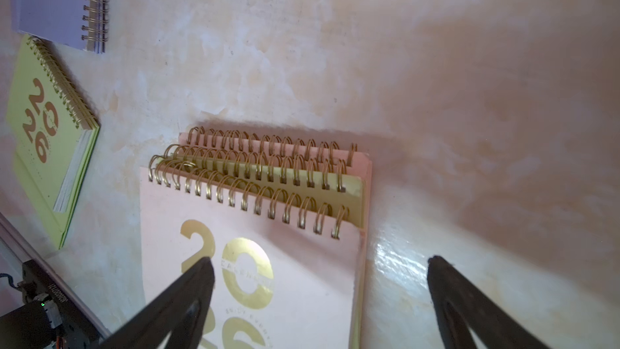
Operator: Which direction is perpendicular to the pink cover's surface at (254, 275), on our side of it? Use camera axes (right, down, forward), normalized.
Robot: x=-0.42, y=0.21, z=-0.88
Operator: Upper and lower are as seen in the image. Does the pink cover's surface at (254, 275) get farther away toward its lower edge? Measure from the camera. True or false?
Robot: True.
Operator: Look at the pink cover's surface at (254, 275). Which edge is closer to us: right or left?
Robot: The right edge.
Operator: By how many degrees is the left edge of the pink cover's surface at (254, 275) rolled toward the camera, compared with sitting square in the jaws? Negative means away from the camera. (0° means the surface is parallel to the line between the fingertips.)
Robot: -22
